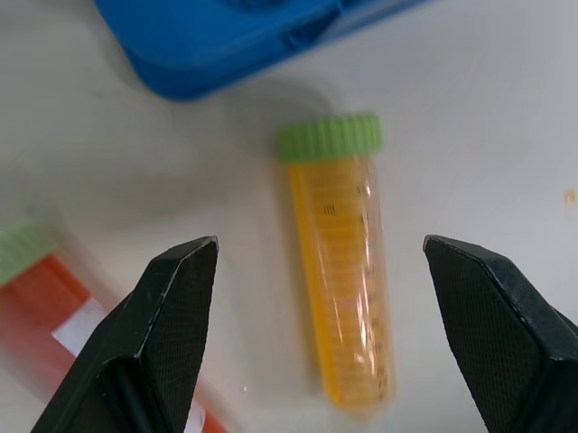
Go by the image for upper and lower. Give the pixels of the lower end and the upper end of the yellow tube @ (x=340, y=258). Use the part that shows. (x=358, y=409) and (x=323, y=119)
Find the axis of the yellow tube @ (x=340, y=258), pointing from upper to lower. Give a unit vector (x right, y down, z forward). [0.15, 0.96, 0.25]
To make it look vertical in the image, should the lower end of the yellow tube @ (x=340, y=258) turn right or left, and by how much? Turn it 7 deg left
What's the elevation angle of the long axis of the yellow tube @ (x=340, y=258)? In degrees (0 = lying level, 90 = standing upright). 3 deg
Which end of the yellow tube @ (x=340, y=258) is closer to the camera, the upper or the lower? Upper
